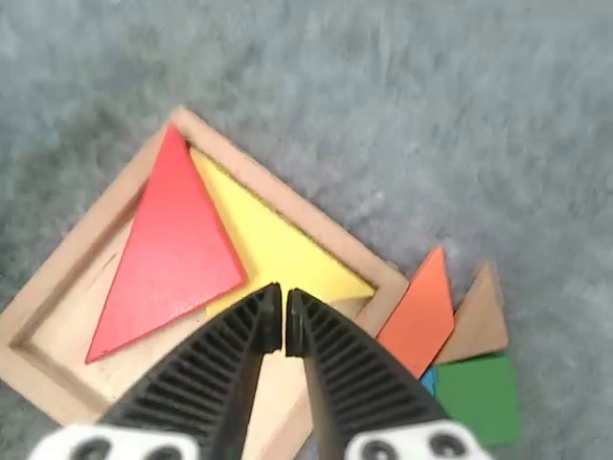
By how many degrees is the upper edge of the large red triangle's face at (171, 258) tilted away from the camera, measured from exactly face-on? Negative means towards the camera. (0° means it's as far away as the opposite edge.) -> 5
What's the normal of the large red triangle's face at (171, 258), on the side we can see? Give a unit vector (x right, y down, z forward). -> (0.00, -0.15, -0.99)
